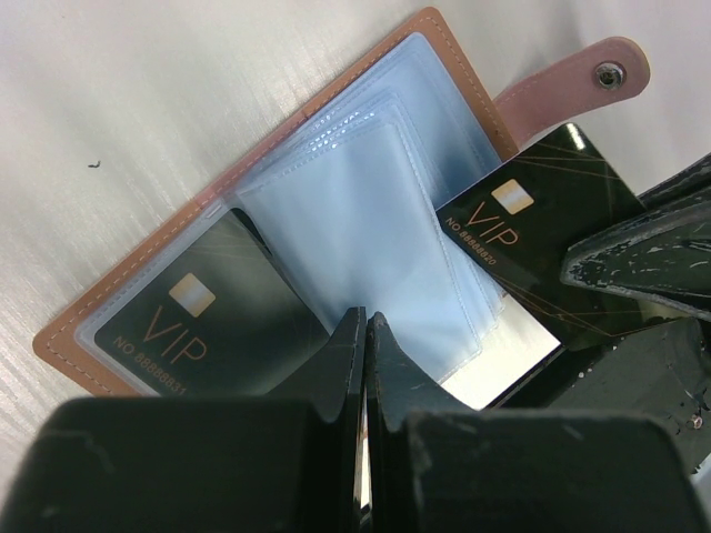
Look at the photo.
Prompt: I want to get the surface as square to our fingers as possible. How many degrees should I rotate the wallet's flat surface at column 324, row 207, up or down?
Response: turn it down by 40°

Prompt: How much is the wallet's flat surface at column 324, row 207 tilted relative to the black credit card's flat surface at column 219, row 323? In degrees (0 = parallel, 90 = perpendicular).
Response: 2°

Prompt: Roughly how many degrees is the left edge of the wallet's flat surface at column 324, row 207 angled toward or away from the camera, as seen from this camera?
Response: toward by 18°

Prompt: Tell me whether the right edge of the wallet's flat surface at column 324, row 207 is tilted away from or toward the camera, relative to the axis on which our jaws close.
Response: away

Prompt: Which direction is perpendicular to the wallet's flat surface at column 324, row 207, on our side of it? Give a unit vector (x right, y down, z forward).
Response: x=0.37, y=0.16, z=-0.92

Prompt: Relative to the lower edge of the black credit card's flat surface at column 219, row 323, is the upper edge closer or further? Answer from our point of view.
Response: closer

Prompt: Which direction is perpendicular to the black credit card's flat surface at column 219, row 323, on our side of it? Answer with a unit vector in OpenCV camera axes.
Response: x=0.40, y=0.15, z=-0.90

